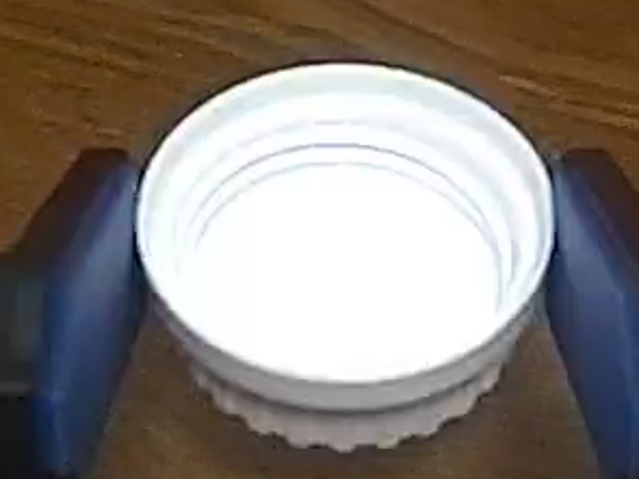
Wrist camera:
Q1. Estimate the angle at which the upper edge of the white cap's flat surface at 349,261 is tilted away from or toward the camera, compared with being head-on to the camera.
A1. away from the camera by 33°

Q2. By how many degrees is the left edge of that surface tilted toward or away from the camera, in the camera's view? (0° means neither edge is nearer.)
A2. toward the camera by 3°

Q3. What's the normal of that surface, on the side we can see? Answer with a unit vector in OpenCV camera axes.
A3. (0.02, -0.55, -0.83)

